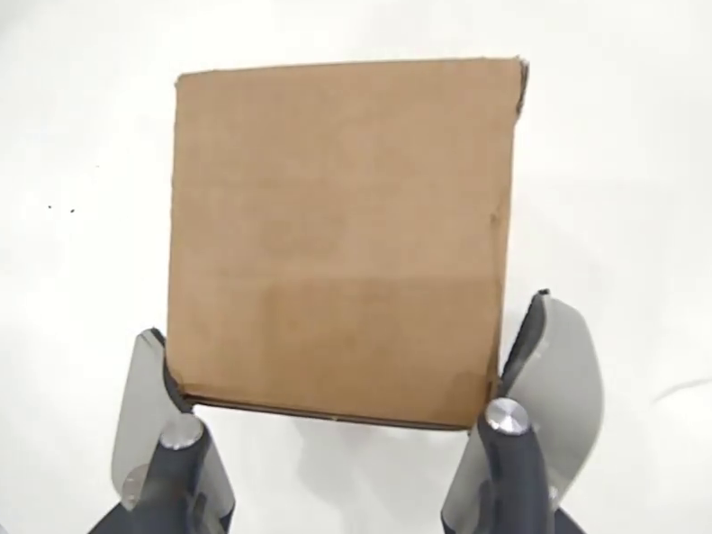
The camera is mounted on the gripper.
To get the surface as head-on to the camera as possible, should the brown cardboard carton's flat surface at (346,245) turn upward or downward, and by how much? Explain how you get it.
Normal (right, down, forward): [-0.17, -0.06, -0.98]
Result: turn it down by 6°

